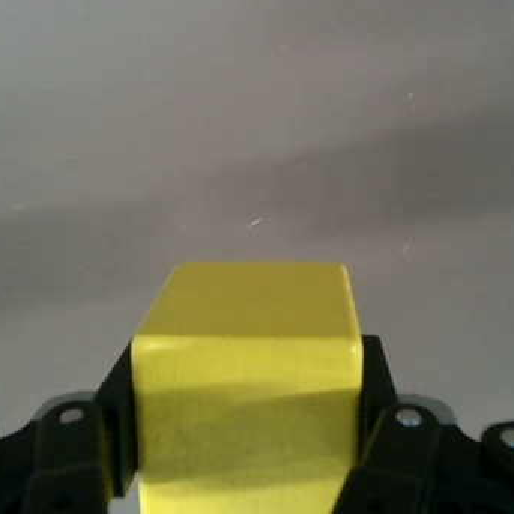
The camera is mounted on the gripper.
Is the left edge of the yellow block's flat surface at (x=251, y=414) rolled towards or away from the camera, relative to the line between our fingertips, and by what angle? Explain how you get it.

Normal (right, down, forward): x=-0.06, y=0.33, z=-0.94
Line between the fingertips: x=1.00, y=-0.01, z=-0.06
Result: 0°

